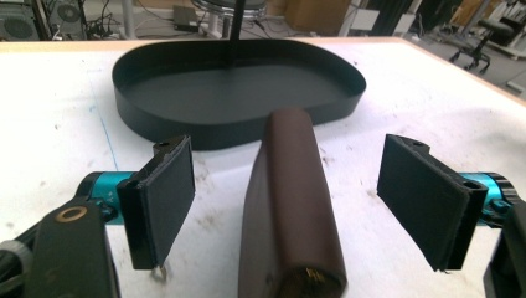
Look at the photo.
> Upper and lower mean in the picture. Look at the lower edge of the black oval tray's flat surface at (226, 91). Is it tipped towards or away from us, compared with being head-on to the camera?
towards
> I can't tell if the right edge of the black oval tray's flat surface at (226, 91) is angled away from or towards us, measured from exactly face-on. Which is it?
away
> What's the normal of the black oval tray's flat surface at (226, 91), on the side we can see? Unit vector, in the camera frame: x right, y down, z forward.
[0.22, -0.71, -0.67]
